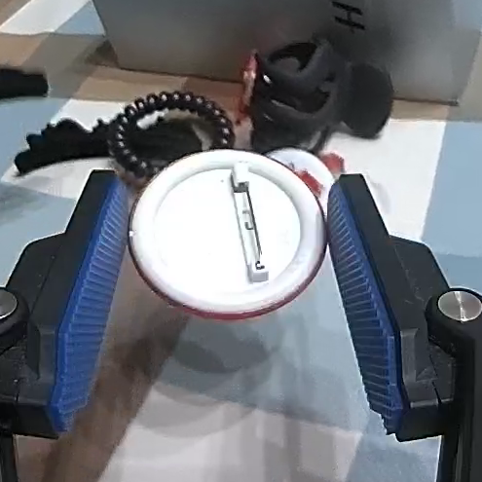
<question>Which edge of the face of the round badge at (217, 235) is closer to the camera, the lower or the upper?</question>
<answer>Lower</answer>
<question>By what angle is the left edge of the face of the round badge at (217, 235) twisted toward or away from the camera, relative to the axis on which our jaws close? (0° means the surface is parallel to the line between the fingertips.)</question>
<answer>3 deg toward</answer>
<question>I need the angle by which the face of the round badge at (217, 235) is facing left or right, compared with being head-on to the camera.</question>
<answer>2 deg right</answer>
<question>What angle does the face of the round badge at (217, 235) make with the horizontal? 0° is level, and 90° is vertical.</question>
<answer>26 deg</answer>
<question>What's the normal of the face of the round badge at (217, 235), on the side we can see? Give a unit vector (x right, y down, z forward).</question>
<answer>x=0.07, y=-0.35, z=-0.93</answer>
